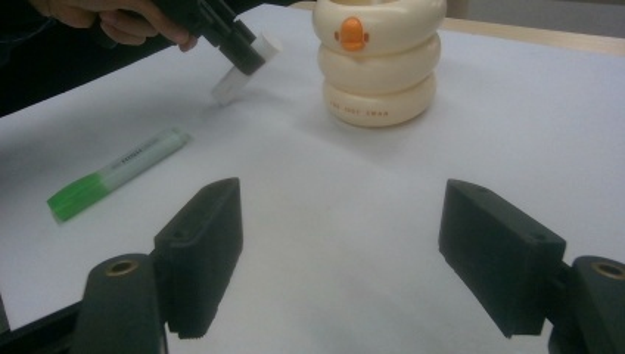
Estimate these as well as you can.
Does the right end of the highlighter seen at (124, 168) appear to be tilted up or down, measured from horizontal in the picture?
up
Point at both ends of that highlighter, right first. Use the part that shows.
(186, 131) and (51, 212)
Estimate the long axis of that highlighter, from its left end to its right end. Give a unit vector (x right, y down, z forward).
[0.69, -0.57, 0.45]
